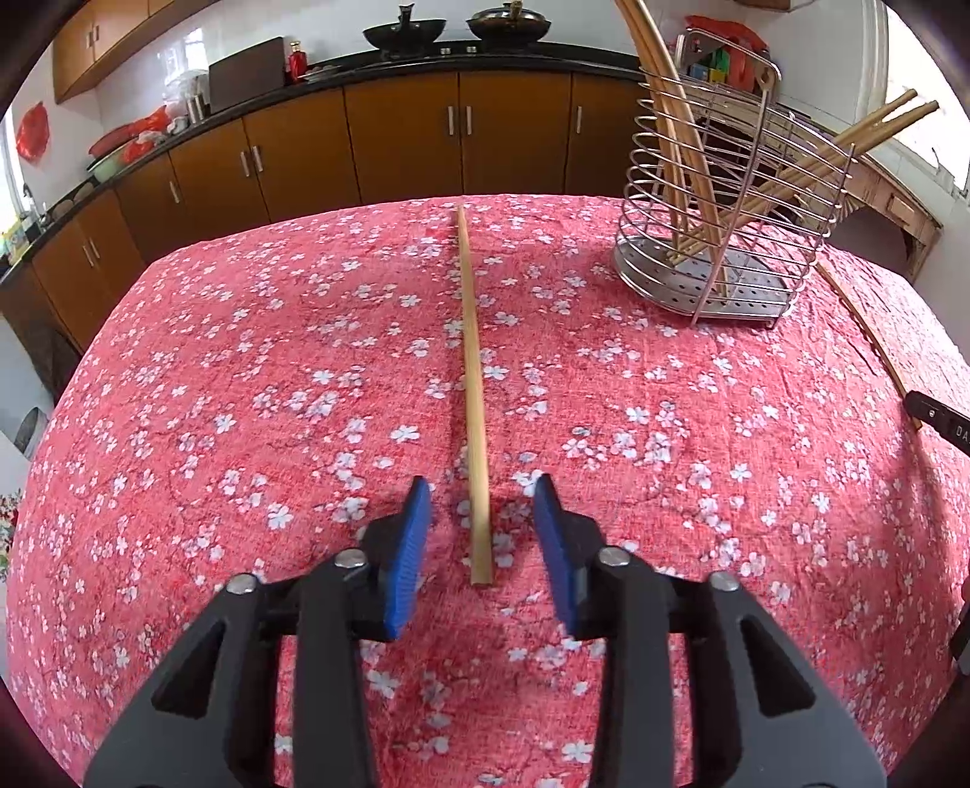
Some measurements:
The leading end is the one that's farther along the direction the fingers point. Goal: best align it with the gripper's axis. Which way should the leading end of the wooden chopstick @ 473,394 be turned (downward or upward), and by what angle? turn it down by 36 degrees
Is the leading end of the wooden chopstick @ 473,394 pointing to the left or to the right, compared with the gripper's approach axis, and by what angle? left by 4 degrees
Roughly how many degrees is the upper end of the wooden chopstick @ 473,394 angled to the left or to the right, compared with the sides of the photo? left by 3 degrees
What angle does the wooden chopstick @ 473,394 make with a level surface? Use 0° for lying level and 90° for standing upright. 0 degrees
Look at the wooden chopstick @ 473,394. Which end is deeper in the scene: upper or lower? upper
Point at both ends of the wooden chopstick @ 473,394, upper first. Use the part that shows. 463,204 and 485,584
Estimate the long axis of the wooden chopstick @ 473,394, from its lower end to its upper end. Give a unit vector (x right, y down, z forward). [-0.07, -0.78, 0.62]
